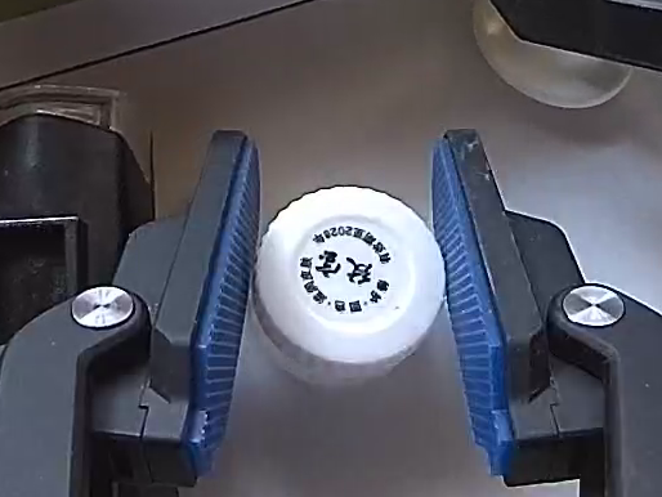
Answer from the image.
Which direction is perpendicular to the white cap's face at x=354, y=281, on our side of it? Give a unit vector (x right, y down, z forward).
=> [0.11, -0.27, -0.96]
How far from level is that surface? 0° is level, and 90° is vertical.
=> 1°.
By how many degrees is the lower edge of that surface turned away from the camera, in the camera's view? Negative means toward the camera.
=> -13
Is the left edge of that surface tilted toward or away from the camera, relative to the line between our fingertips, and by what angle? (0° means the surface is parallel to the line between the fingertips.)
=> 6° toward the camera.
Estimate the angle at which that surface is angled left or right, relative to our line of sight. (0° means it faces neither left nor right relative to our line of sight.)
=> 8° right.
